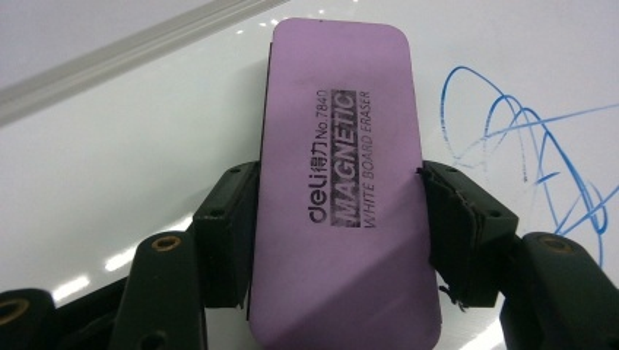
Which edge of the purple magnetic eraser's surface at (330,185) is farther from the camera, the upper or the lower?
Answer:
the upper edge
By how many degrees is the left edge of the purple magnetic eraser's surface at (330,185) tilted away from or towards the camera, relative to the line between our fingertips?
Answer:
4 degrees towards the camera
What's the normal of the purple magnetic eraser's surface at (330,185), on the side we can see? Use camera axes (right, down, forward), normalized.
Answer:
(0.06, -0.34, -0.94)
